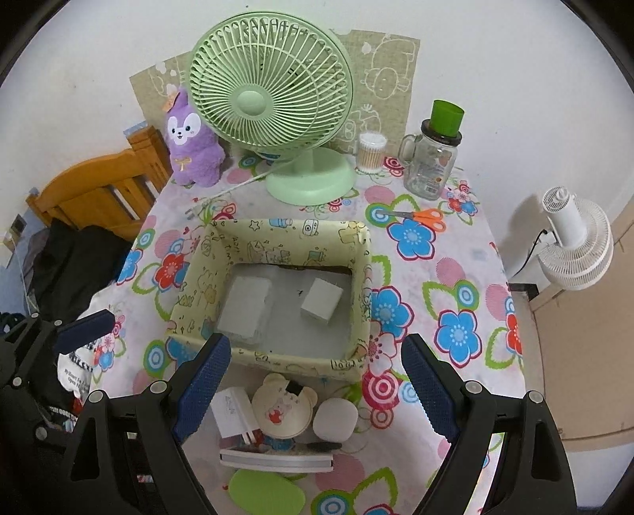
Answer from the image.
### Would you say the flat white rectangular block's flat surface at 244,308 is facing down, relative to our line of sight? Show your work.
Normal (right, down, forward): [-0.11, -0.56, -0.82]
Result: no

